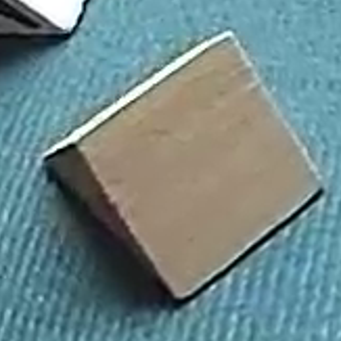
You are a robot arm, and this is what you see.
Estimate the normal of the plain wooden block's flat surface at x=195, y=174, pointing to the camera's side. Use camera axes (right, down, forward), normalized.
(0.24, -0.09, -0.97)
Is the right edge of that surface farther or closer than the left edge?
farther
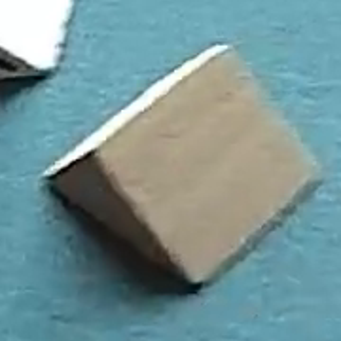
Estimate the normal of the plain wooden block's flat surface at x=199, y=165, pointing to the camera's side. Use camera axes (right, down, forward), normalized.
(0.35, -0.18, -0.92)
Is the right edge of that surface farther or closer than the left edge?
farther
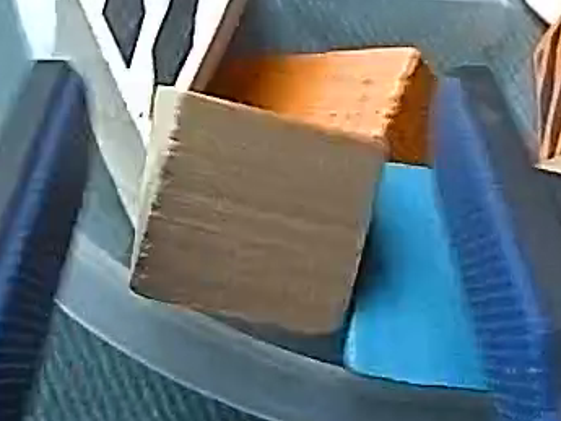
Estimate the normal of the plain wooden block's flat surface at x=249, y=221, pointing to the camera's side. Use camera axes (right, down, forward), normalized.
(0.00, 0.23, -0.97)
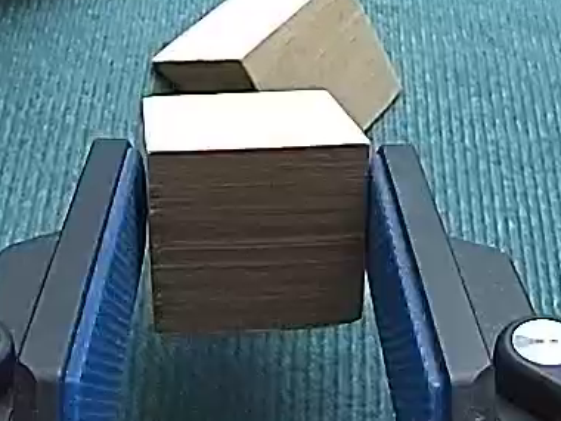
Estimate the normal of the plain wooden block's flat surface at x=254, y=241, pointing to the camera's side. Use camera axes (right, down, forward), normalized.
(0.04, 0.41, -0.91)
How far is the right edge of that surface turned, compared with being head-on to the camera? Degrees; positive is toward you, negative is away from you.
-1
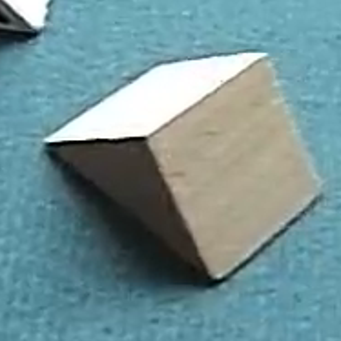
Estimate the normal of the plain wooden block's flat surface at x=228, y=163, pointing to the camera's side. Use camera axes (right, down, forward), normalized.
(0.62, -0.04, -0.78)
